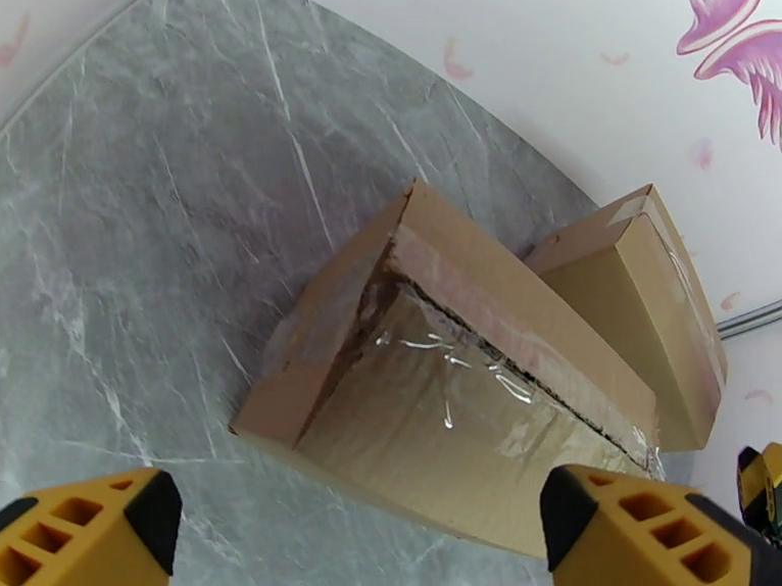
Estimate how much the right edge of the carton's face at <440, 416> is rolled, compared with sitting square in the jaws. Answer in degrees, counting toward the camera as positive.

-18

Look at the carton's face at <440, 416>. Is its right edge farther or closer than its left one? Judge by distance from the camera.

farther

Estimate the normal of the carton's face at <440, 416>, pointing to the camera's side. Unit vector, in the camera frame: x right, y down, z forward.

(0.38, -0.01, -0.93)

